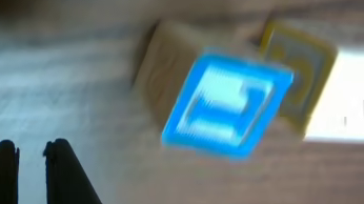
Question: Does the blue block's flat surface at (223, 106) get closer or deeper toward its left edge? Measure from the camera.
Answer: Closer

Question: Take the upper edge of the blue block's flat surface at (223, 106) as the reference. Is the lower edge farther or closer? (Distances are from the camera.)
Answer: Farther

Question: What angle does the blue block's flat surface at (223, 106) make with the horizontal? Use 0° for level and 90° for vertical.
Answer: 4°

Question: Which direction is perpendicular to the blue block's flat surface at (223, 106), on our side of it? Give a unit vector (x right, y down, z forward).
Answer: [0.34, 0.47, -0.81]

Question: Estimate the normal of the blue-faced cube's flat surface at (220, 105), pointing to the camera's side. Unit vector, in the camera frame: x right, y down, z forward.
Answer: [0.34, 0.47, -0.82]

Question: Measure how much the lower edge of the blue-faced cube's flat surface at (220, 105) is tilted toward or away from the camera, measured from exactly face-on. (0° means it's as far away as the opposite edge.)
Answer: 31° away

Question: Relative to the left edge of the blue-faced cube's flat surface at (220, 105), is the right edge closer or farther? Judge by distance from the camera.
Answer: Farther

